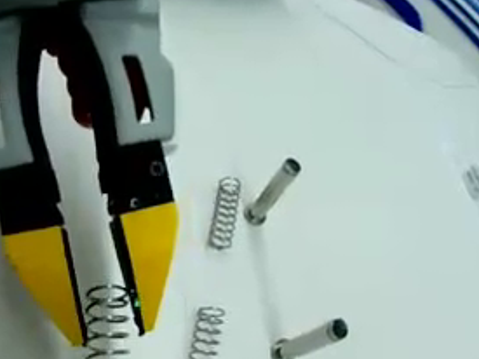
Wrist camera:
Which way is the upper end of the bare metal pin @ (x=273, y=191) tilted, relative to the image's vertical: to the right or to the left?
To the right.
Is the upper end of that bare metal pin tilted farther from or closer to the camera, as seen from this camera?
Closer to the camera.
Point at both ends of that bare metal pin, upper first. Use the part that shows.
(x=296, y=161) and (x=249, y=222)
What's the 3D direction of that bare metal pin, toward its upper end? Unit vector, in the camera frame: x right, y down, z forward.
x=0.36, y=-0.57, z=-0.73
